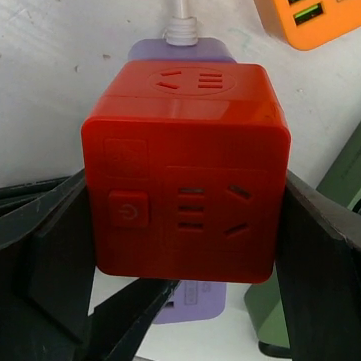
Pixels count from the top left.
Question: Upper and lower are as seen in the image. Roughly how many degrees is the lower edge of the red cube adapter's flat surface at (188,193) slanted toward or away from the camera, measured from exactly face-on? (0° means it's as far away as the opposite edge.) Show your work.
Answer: Normal (right, down, forward): x=-0.07, y=0.54, z=-0.84
Result: Away by 34 deg.

